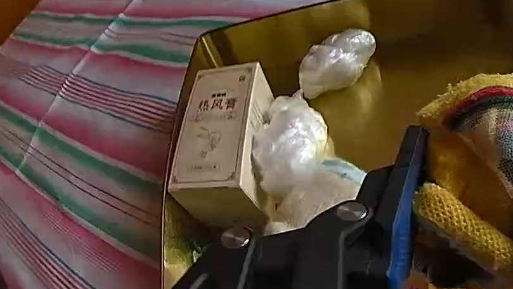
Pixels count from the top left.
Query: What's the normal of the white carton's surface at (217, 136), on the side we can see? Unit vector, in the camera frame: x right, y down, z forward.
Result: [-0.34, -0.57, -0.75]
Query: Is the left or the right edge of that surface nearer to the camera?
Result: The right edge
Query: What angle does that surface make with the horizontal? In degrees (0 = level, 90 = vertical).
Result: 1 degree
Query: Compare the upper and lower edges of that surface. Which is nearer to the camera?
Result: The lower edge
